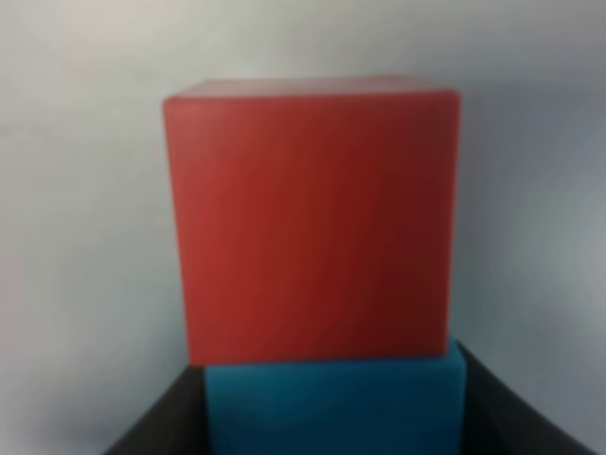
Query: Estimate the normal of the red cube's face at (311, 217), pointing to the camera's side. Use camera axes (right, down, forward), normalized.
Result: (0.02, 0.31, -0.95)
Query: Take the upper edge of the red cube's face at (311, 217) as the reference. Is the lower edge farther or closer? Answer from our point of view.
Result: Farther
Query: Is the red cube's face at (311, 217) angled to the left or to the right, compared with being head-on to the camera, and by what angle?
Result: Right by 2°
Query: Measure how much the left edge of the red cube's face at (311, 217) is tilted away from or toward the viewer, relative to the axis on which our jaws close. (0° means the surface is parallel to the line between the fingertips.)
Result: Away by 1°
